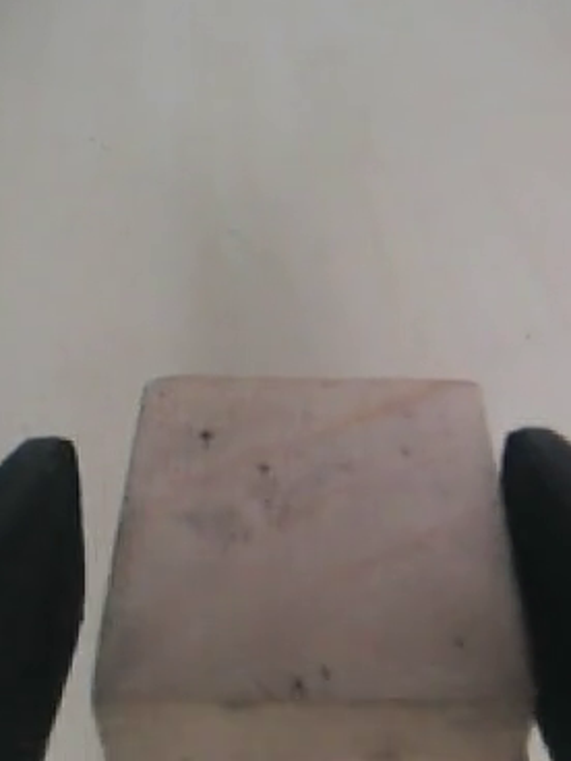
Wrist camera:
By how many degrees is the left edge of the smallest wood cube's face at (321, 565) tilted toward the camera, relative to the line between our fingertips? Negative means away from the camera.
-2
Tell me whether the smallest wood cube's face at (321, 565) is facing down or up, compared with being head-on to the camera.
Up.
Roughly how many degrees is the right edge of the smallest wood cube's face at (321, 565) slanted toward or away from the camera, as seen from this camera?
2 degrees away from the camera.
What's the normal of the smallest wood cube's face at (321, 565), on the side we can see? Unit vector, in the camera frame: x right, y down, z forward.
(0.00, -0.63, -0.78)
